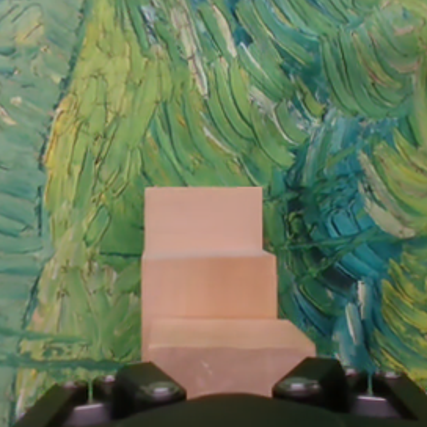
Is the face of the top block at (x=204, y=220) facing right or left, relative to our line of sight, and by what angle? 5° right
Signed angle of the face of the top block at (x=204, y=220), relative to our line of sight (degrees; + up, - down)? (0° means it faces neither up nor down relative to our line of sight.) 3
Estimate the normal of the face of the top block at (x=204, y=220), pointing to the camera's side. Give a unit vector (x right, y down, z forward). (0.10, -0.07, -0.99)
